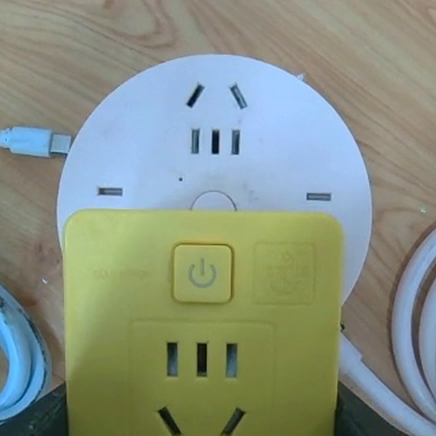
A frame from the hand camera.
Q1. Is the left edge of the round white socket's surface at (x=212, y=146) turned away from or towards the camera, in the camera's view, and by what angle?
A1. away by 2 degrees

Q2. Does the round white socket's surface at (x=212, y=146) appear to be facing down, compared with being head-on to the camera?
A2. no

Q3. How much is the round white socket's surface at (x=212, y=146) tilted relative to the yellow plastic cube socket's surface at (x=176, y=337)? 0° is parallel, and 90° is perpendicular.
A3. 3 degrees

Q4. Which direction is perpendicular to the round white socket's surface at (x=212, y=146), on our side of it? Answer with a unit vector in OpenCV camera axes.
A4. x=-0.02, y=-0.12, z=-0.99

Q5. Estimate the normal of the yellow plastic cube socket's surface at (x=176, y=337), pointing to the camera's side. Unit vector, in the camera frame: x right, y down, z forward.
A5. x=-0.03, y=-0.07, z=-1.00

